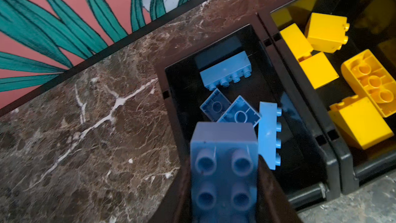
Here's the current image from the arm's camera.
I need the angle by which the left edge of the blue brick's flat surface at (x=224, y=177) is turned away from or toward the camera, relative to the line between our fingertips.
away from the camera by 1°
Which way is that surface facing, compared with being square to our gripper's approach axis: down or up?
up
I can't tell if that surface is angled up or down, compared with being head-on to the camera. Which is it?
down
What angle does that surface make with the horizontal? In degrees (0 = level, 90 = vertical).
19°
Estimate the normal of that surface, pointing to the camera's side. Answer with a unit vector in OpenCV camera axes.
x=-0.15, y=0.21, z=-0.97
